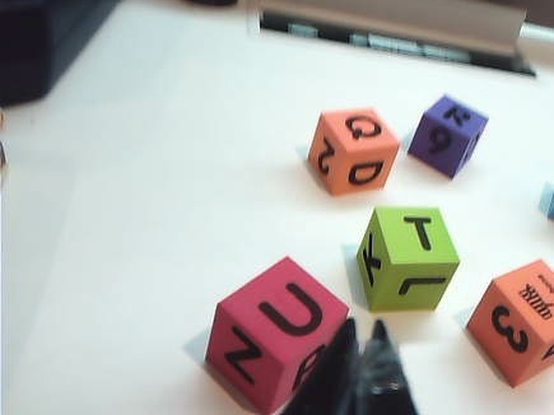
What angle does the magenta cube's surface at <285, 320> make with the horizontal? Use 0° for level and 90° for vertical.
0°

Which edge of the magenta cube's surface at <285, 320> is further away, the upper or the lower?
upper

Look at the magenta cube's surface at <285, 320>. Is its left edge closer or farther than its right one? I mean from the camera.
closer

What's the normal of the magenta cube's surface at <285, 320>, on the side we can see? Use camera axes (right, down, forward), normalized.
(0.16, -0.71, -0.69)

